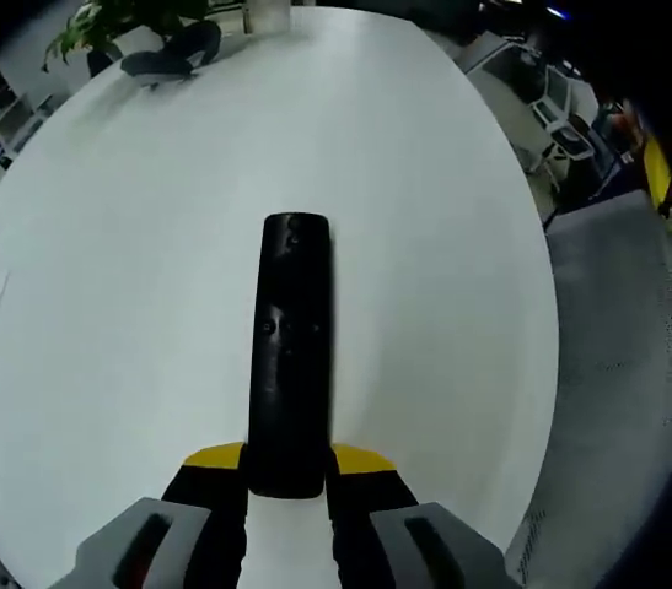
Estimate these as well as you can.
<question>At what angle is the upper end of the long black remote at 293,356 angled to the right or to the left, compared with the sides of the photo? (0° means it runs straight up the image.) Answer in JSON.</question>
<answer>{"direction": "right", "degrees": 3}</answer>
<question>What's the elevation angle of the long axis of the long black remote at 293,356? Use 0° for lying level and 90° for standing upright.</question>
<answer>0 deg.</answer>
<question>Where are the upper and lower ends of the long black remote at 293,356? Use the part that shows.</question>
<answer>300,213 and 286,498</answer>
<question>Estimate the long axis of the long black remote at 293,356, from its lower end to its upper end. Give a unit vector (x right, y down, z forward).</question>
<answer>[0.00, -0.95, 0.32]</answer>
